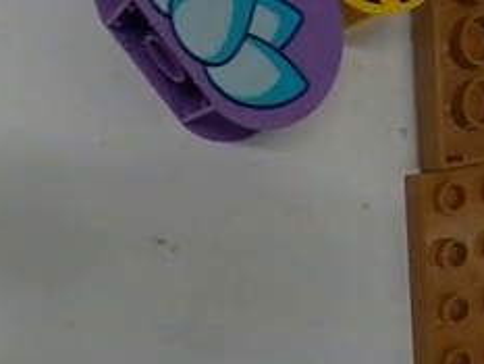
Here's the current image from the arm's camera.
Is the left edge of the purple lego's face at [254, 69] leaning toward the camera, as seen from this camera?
yep
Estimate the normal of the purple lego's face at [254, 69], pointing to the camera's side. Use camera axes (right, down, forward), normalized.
(0.33, -0.03, -0.94)
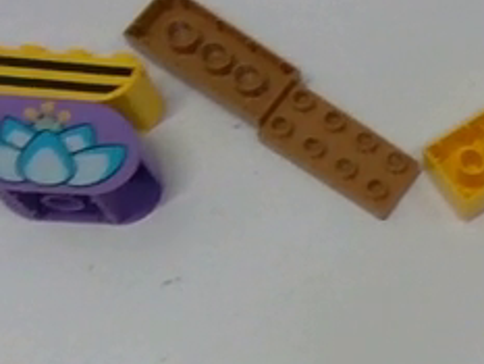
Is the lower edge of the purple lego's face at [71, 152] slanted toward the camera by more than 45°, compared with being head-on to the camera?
nope
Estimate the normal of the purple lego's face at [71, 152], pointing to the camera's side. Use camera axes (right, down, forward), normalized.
(-0.16, -0.41, -0.90)
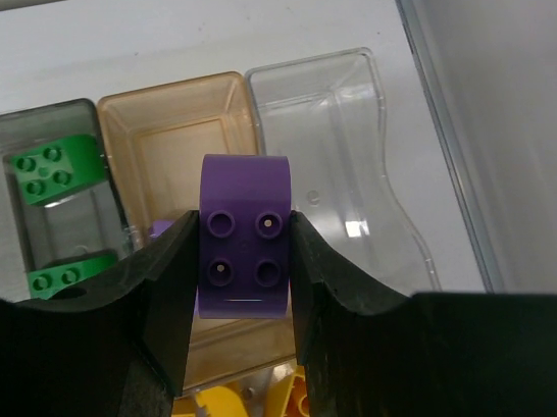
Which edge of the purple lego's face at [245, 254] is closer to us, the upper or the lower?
the upper edge
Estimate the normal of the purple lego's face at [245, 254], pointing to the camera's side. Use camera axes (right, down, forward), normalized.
(0.10, 0.12, -0.99)
